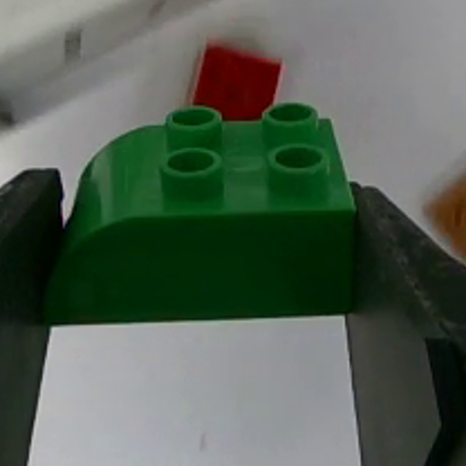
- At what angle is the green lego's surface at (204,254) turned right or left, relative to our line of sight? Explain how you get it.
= Normal (right, down, forward): x=0.03, y=0.53, z=-0.85
Result: 0°
